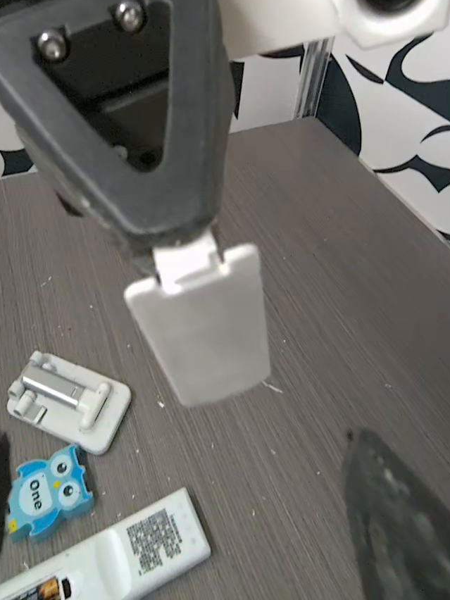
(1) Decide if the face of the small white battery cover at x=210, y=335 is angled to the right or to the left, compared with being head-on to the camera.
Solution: to the right
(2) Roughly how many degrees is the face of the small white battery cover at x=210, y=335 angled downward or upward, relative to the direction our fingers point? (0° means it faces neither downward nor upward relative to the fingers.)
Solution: downward by 12°
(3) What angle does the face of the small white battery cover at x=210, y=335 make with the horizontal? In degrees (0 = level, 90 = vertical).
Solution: 89°
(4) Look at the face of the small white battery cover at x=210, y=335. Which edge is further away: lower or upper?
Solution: the lower edge
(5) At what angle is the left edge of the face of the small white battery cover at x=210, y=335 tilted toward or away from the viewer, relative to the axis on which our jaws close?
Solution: toward the viewer by 11°
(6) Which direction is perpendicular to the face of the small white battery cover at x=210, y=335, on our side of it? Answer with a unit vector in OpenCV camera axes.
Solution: (0.26, 0.77, -0.58)
